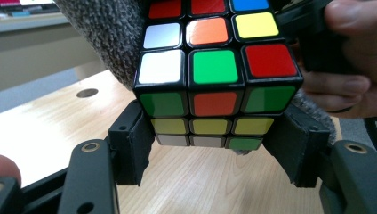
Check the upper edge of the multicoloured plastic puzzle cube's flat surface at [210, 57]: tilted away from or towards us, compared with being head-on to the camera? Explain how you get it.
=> Normal (right, down, forward): [-0.13, -0.42, -0.90]
Result: Away.
